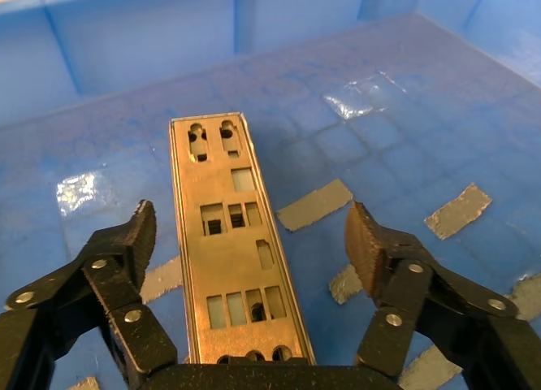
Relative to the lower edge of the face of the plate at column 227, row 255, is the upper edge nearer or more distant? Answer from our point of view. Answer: More distant.
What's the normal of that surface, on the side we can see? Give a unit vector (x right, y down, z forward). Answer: [0.09, -0.62, -0.78]
